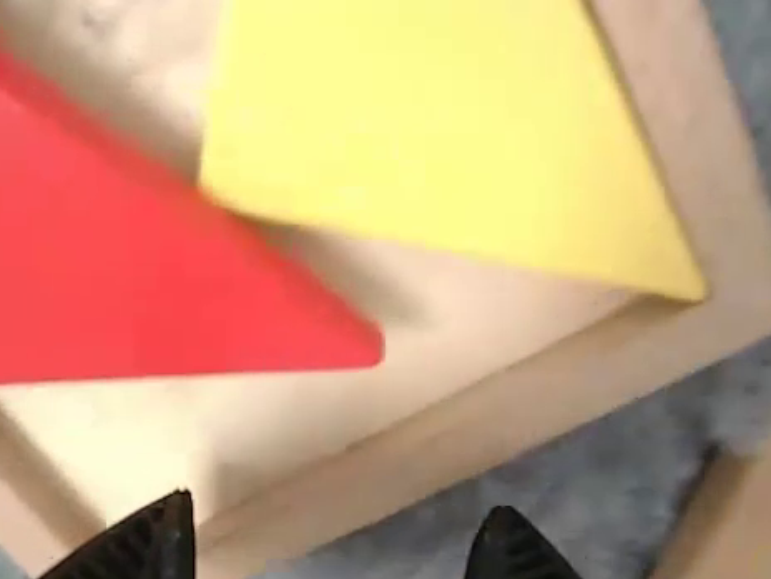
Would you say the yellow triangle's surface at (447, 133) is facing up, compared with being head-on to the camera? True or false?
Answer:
False.
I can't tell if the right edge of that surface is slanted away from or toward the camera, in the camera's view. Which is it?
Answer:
Away from the camera.
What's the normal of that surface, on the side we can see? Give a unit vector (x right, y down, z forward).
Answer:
x=0.14, y=0.33, z=-0.93
